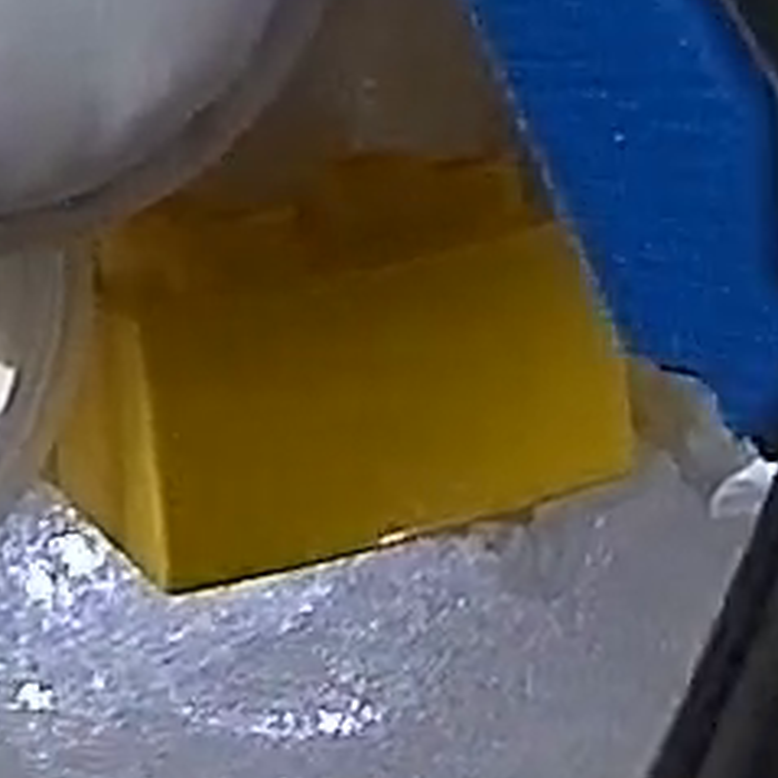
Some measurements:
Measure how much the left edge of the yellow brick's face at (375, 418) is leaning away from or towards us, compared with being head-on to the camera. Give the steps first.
Normal (right, down, forward): (0.35, 0.14, -0.92)
Result: 21° towards
